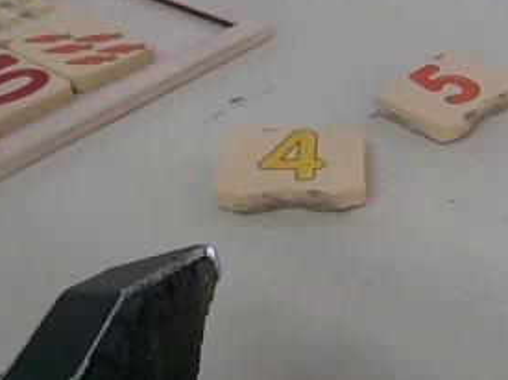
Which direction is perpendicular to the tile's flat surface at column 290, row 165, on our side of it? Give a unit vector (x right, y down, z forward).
(-0.11, -0.80, -0.59)

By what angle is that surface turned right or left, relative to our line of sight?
7 degrees left

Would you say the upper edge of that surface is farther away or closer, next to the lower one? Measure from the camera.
Farther away

